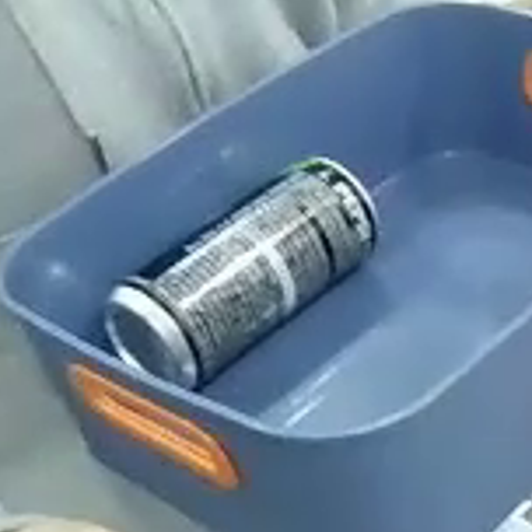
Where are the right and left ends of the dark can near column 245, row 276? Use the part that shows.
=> column 366, row 190 and column 127, row 365
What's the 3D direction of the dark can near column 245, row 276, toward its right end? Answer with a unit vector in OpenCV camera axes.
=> [0.68, -0.51, 0.53]
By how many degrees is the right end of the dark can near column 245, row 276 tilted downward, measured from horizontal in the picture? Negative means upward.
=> -36
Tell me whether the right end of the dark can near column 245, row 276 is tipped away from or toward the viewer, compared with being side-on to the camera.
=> away
